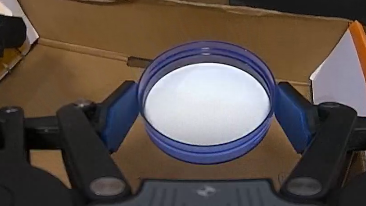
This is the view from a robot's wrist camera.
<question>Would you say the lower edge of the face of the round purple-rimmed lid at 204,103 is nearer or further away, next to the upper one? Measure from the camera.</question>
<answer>nearer</answer>
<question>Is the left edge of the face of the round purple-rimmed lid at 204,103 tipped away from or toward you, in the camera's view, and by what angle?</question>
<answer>4° toward</answer>
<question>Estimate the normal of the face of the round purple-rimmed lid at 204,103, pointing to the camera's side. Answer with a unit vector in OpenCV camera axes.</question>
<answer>[0.01, -0.58, -0.81]</answer>
